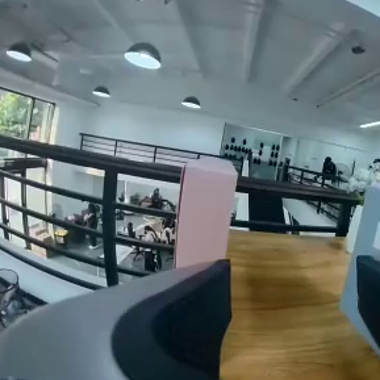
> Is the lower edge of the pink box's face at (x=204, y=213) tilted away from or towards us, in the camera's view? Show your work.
Normal (right, down, forward): x=-0.16, y=0.19, z=-0.97
Result: Away from us.
